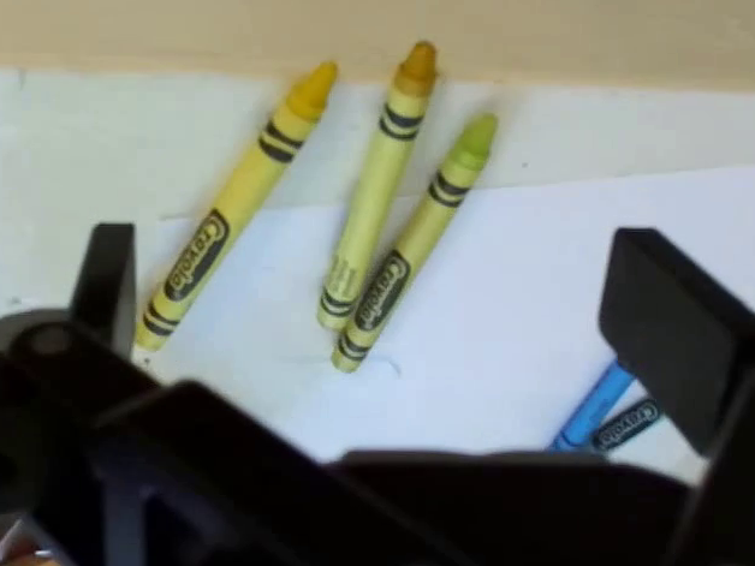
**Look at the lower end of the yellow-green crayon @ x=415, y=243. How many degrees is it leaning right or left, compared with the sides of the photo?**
32 degrees left.

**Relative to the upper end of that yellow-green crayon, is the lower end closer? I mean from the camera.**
No.

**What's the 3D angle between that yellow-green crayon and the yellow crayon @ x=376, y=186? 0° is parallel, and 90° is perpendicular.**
10 degrees.

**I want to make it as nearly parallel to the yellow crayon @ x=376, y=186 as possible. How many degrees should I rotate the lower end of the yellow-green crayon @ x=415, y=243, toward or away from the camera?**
Turn it 7 degrees away from the camera.

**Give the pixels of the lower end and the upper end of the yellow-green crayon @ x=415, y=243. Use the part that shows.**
x=338, y=369 and x=493, y=115

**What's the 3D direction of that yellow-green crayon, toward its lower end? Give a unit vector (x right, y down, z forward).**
(-0.39, 0.65, 0.65)

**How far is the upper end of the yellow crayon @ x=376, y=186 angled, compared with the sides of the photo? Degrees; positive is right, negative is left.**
19

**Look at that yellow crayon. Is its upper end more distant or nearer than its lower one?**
Nearer.

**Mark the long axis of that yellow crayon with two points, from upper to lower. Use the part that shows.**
x=426, y=41 and x=328, y=328

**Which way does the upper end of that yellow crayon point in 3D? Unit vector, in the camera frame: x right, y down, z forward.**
(0.24, -0.63, -0.74)

